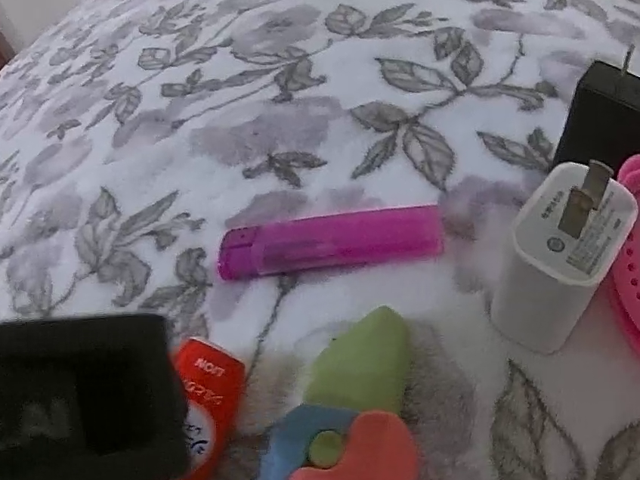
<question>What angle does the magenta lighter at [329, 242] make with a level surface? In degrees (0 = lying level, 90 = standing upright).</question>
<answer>2 deg.</answer>
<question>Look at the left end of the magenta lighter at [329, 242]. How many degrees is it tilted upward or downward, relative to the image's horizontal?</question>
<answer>7 deg downward.</answer>
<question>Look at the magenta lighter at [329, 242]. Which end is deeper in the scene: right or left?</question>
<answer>The left end.</answer>
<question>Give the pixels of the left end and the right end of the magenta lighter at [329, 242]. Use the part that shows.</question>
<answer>[215, 259] and [443, 232]</answer>
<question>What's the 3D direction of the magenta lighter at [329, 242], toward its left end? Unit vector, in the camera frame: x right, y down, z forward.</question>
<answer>(-0.98, 0.11, 0.19)</answer>
